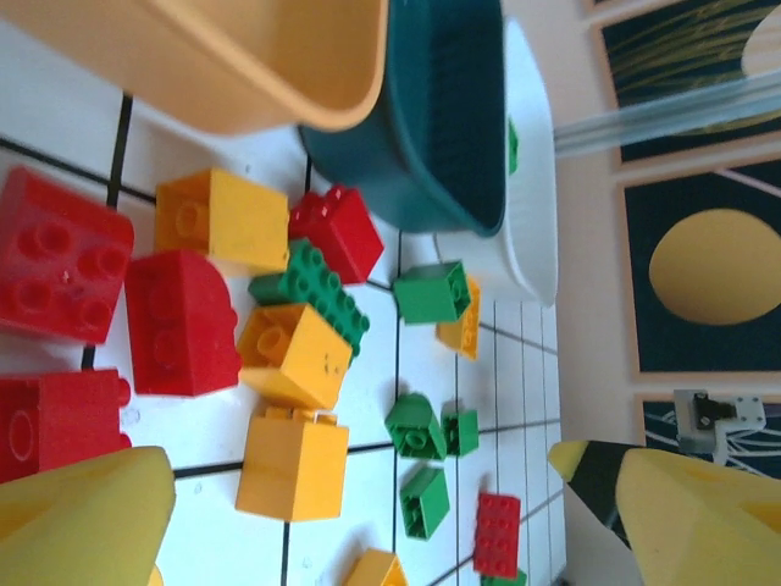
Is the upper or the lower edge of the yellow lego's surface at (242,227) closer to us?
lower
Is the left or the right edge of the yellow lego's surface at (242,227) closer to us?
left
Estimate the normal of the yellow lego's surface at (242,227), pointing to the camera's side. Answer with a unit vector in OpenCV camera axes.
x=0.86, y=-0.09, z=-0.51
